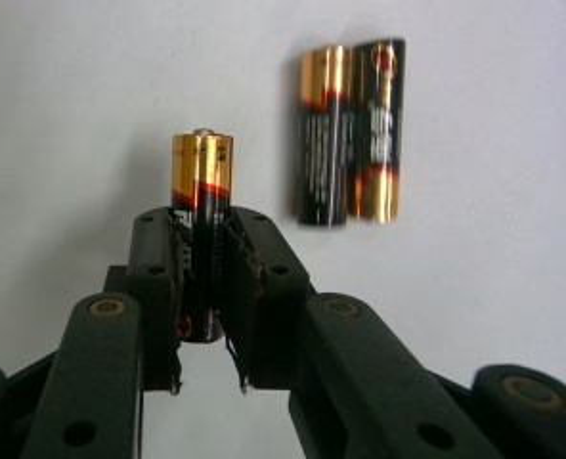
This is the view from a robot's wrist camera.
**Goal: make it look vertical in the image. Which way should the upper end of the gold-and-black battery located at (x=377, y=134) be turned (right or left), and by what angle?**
turn it left by 2 deg

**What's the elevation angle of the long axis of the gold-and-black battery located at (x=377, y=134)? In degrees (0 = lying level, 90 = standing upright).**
2 deg

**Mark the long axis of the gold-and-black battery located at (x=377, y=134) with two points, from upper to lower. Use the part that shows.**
(x=380, y=39) and (x=374, y=222)

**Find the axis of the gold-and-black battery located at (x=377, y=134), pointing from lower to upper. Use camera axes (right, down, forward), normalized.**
(0.00, -0.99, -0.17)

